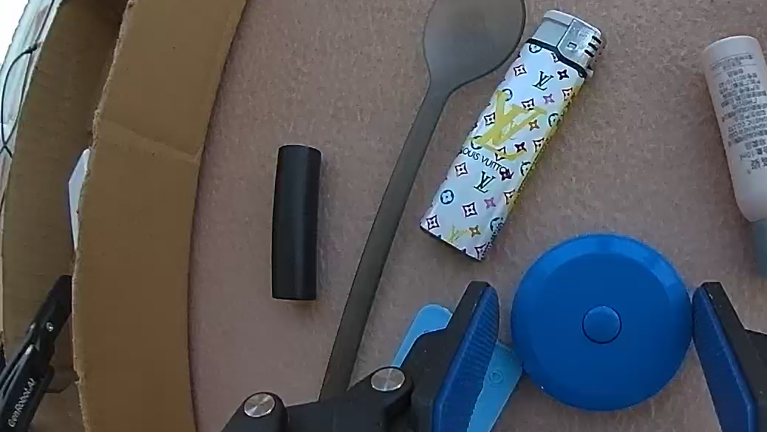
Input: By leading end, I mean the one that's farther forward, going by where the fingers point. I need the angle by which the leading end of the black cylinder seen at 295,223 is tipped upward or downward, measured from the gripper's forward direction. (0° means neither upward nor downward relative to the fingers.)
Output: 63° up
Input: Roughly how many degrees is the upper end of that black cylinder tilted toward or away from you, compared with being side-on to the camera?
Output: 6° away
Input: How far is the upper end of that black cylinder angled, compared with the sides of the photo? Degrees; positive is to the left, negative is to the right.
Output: -2
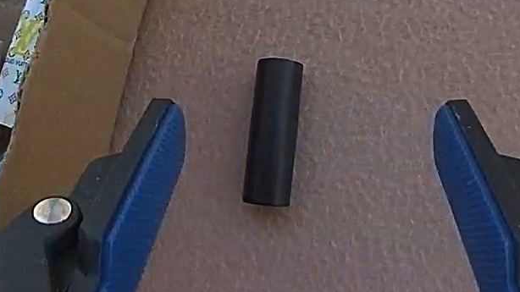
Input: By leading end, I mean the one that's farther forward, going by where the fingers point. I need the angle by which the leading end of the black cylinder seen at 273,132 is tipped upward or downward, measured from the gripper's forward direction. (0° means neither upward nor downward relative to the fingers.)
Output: 53° up
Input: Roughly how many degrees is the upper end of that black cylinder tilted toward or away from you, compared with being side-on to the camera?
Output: 4° away
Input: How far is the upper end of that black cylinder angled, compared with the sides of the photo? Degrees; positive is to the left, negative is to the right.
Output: -7
